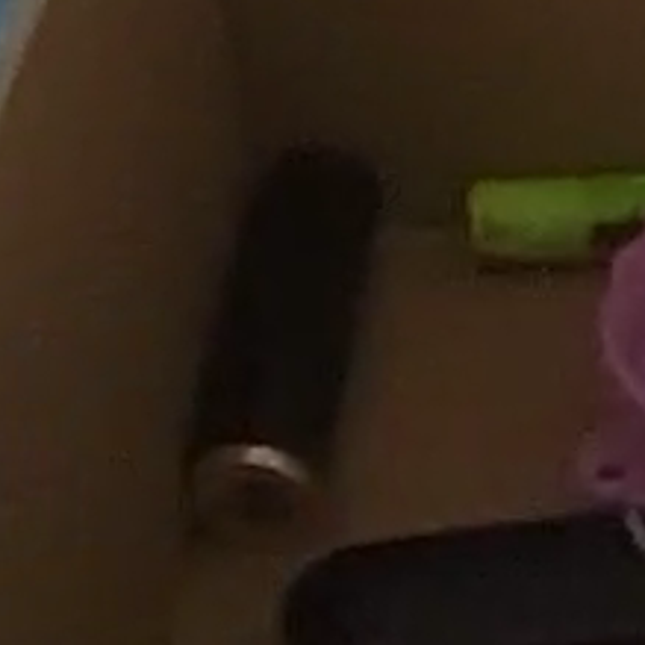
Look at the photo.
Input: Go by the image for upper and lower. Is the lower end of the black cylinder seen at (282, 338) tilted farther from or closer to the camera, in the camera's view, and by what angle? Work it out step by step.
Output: Ends: lower (241, 531); upper (324, 144)
Axis, upper to lower (right, down, forward): [-0.14, 0.69, -0.71]
Result: Closer by 45°
